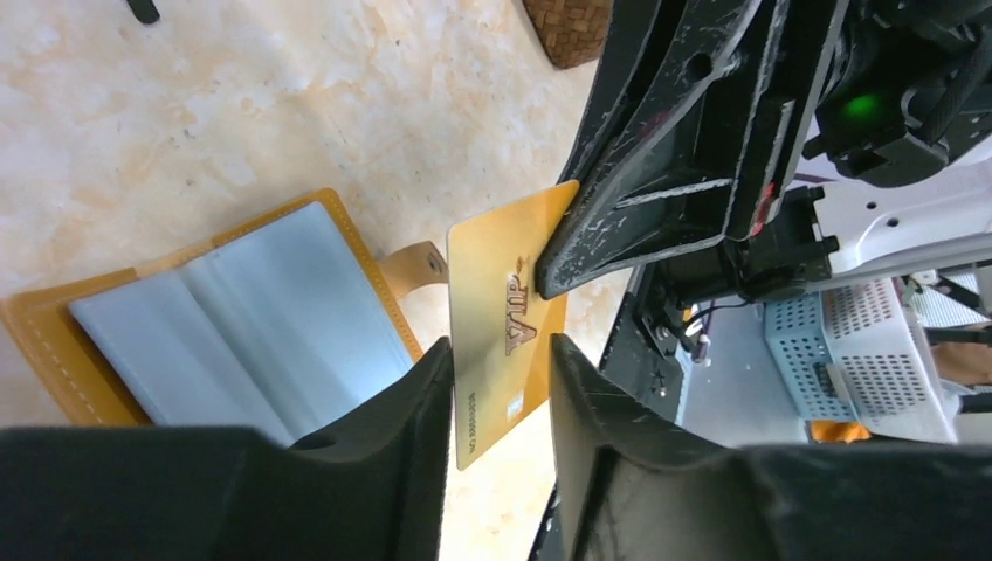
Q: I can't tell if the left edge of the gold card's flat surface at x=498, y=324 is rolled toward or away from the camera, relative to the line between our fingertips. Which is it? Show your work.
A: Normal (right, down, forward): [0.74, 0.32, -0.59]
Line between the fingertips: [1.00, 0.00, -0.02]
Result: toward
